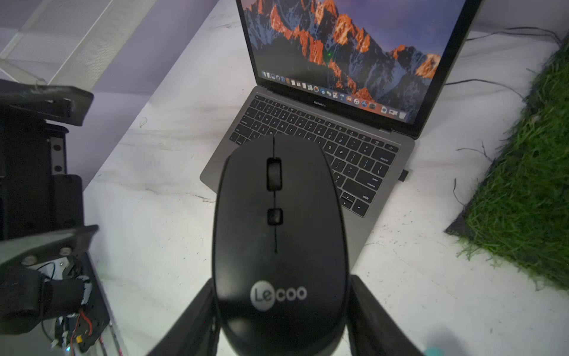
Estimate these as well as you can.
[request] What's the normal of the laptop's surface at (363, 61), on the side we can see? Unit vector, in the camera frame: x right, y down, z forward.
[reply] x=-0.62, y=0.68, z=-0.39
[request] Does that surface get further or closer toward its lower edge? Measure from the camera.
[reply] Further.
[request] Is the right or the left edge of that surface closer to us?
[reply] Right.
